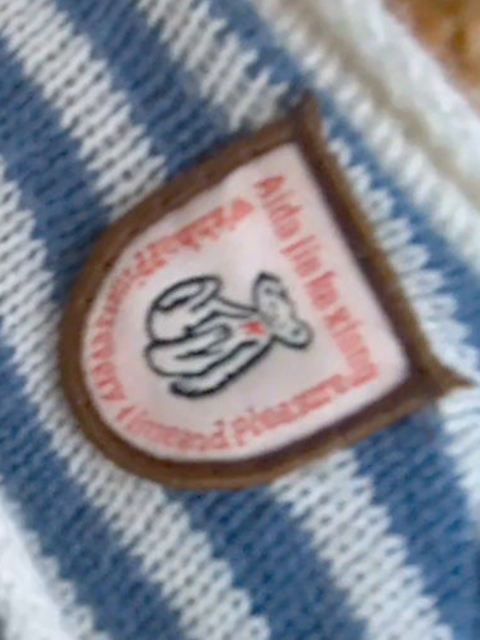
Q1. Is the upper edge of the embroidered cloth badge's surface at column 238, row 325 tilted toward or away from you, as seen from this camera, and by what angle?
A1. 0°

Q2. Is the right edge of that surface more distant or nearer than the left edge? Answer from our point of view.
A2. more distant

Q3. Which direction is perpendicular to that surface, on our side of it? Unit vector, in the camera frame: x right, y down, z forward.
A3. x=0.23, y=0.00, z=-0.97

